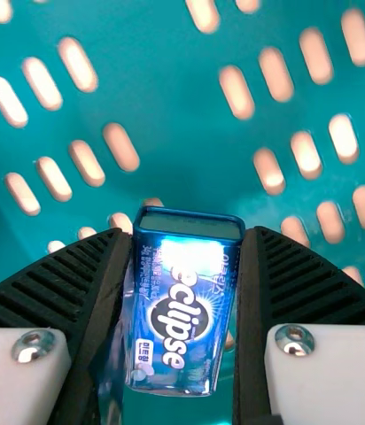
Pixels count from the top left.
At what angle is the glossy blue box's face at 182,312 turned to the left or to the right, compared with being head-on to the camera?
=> to the left by 4°
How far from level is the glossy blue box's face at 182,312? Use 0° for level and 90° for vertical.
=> 2°
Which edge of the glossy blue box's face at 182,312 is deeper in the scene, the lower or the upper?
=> the lower edge
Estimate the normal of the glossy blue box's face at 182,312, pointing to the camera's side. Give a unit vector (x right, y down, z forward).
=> x=-0.07, y=0.31, z=-0.95
